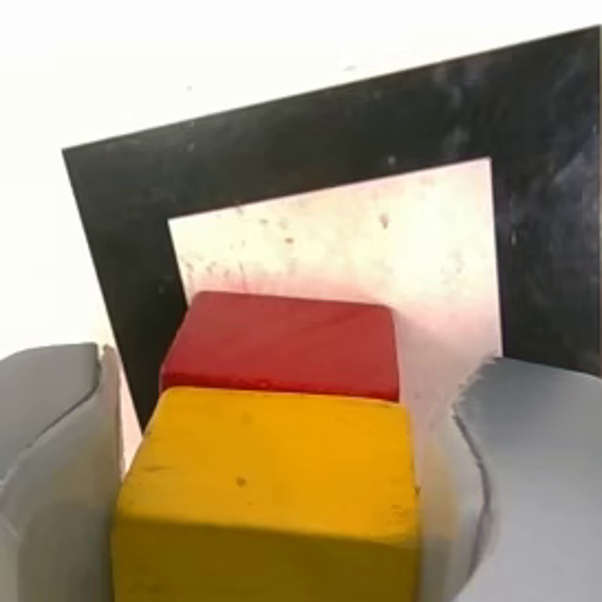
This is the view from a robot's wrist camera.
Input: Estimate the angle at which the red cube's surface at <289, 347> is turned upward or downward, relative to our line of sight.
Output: up by 66 degrees
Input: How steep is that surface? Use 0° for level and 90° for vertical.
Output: 89 degrees
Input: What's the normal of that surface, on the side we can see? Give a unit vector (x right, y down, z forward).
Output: [0.07, -0.93, -0.36]
